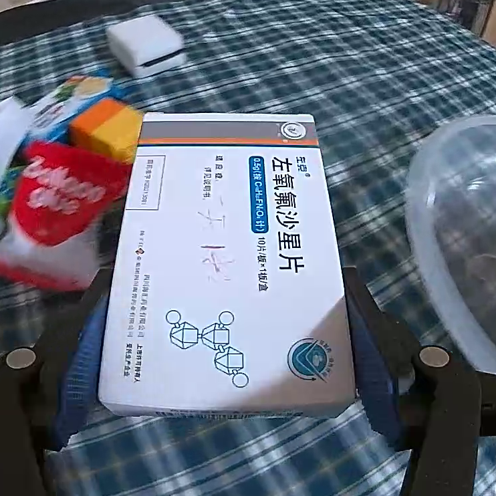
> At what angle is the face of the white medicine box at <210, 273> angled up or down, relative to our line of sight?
25 degrees up
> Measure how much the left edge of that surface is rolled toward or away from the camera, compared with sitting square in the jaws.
1 degree toward
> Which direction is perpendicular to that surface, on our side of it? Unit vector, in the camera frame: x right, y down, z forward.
[0.07, -0.48, -0.88]
